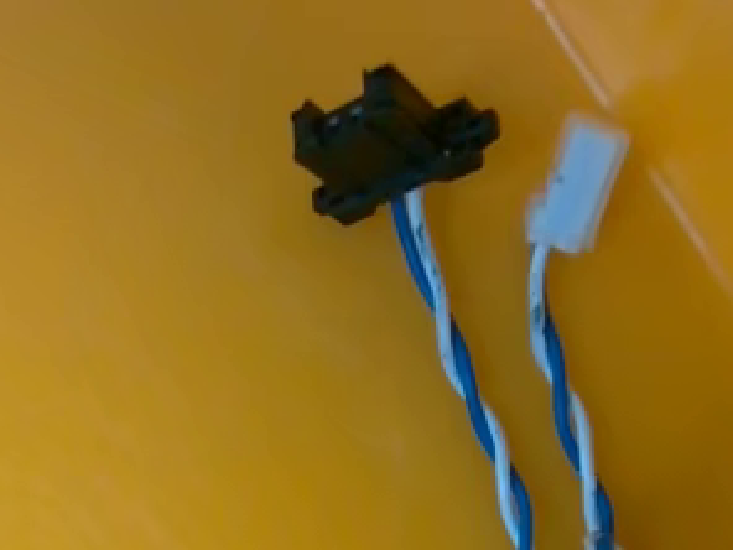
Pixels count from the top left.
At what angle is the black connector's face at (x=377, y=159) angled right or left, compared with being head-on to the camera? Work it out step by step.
Normal (right, down, forward): [0.08, 0.85, -0.53]
Result: 8 deg right
